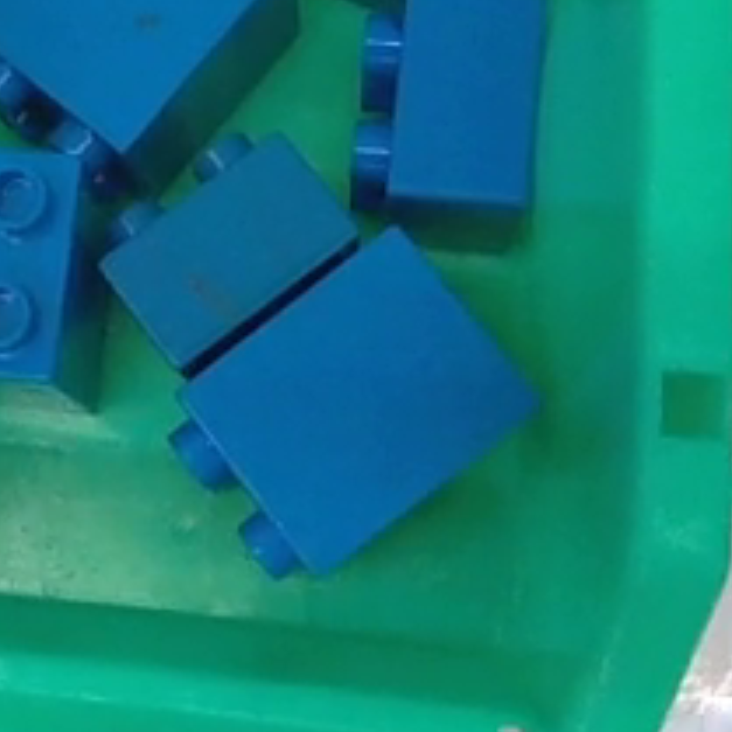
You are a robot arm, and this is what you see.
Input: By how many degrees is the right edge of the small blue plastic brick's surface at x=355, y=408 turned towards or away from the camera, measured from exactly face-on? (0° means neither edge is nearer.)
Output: 0 degrees.
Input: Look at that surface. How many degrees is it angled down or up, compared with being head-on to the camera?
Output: Up by 6 degrees.
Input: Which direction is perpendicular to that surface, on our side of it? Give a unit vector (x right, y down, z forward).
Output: x=0.00, y=-0.13, z=-0.99
